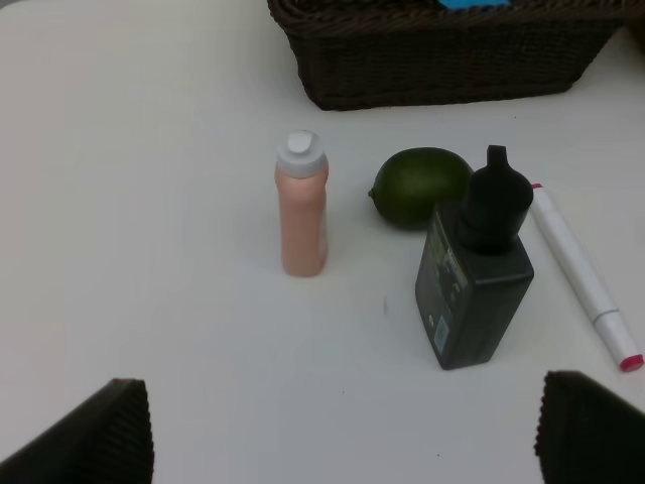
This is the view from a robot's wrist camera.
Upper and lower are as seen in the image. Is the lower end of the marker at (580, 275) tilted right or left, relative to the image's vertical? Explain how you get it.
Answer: Ends: lower (635, 369); upper (530, 187)
Result: right
